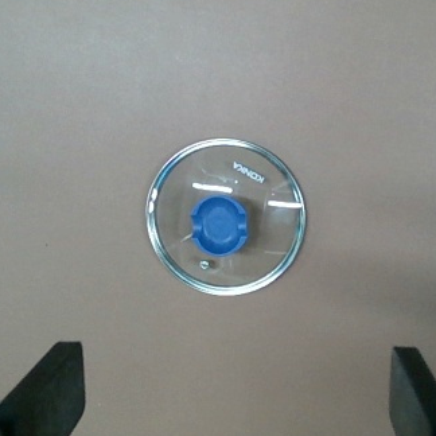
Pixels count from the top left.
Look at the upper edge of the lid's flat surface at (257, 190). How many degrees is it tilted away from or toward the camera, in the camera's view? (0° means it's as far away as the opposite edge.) 8° toward
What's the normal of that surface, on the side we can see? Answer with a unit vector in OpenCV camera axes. (-0.16, 0.18, -0.97)
